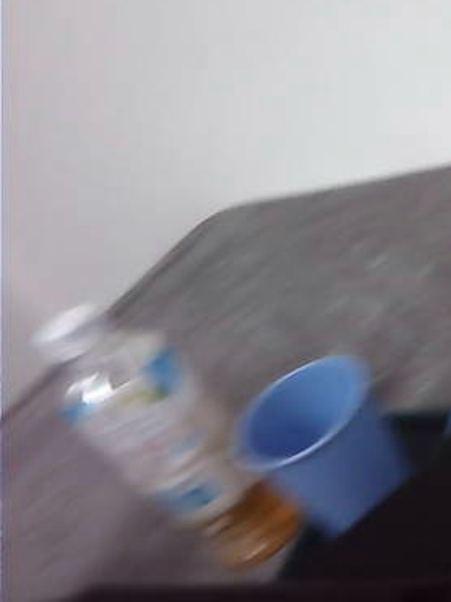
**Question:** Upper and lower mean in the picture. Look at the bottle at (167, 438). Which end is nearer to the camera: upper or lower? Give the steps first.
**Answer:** Ends: upper (62, 313); lower (269, 560)
Axis, lower to upper (right, down, forward): x=-0.51, y=-0.78, z=-0.37
Result: The upper end.

